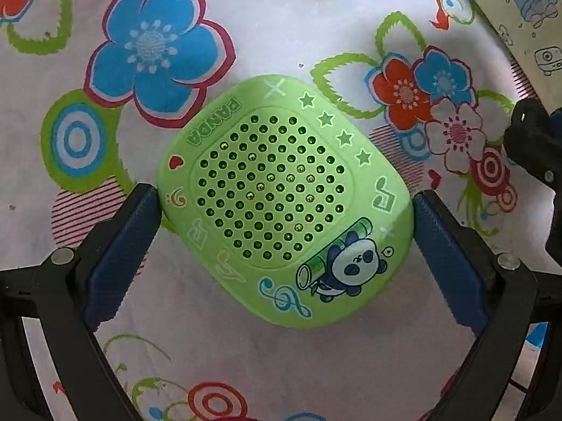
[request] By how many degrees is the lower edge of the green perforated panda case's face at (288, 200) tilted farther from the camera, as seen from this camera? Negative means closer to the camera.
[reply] 0
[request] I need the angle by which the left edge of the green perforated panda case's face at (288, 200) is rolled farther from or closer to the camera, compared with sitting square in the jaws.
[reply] 1 deg farther
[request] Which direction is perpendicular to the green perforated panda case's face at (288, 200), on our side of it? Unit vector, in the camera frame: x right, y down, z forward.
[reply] (-0.01, 0.03, -1.00)
